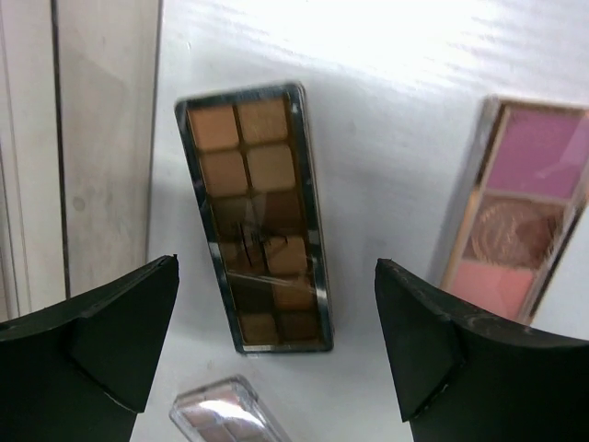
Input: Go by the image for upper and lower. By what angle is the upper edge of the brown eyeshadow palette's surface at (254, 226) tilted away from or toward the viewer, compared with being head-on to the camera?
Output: 23 degrees toward the viewer
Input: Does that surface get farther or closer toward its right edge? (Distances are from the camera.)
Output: Closer
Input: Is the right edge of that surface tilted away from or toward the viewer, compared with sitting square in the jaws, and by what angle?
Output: 7 degrees toward the viewer
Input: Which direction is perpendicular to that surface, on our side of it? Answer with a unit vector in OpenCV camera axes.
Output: x=-0.11, y=0.36, z=-0.93
